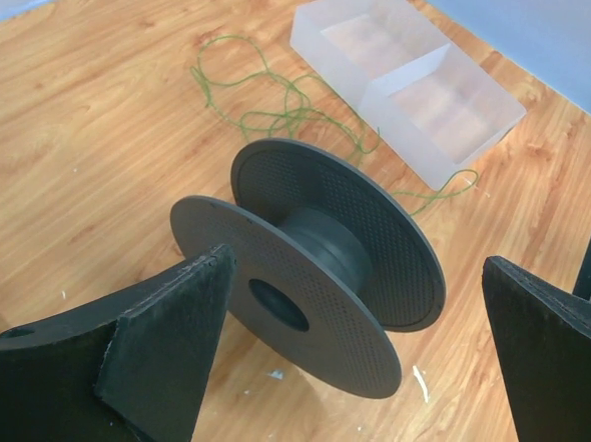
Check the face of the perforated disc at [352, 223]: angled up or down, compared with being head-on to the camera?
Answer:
Down.
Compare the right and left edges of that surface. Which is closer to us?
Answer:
Right.
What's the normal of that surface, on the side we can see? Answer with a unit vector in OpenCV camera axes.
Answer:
x=-0.61, y=0.64, z=-0.47
